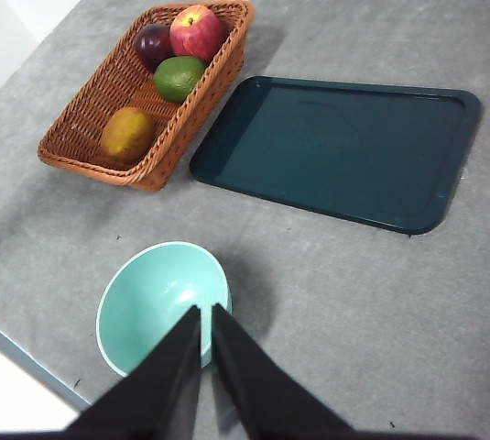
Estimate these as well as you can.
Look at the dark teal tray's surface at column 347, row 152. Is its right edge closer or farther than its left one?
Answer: Closer.
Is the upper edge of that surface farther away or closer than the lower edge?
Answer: Farther away.
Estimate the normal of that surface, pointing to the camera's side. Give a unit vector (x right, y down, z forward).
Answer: x=-0.29, y=-0.52, z=-0.80
